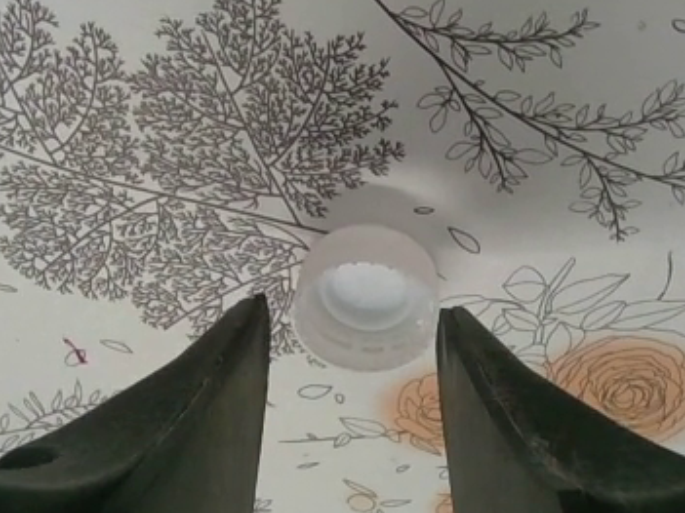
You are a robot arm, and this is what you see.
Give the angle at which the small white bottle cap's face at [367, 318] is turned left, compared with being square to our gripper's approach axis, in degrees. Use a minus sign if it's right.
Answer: -4
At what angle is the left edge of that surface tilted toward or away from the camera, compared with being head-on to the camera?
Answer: toward by 4 degrees
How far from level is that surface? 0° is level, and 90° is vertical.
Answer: 18 degrees
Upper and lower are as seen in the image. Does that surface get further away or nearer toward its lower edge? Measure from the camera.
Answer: further away
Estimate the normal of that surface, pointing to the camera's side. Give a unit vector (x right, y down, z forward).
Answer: [0.04, 0.34, -0.94]
